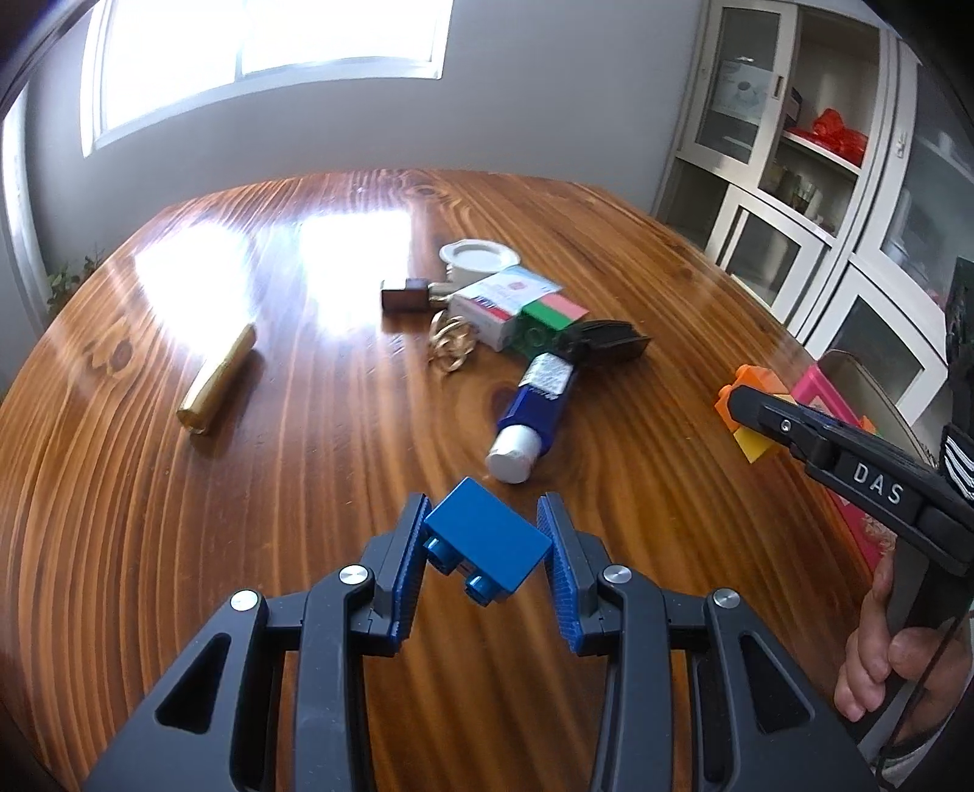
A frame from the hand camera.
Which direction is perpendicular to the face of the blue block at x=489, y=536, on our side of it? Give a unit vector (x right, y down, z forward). [0.08, -0.63, -0.77]
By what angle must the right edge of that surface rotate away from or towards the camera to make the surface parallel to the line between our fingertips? turn it towards the camera by 3 degrees
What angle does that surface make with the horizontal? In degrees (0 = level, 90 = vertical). 6 degrees
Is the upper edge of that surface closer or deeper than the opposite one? deeper
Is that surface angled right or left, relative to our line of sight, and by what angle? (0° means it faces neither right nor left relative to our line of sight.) right by 6 degrees
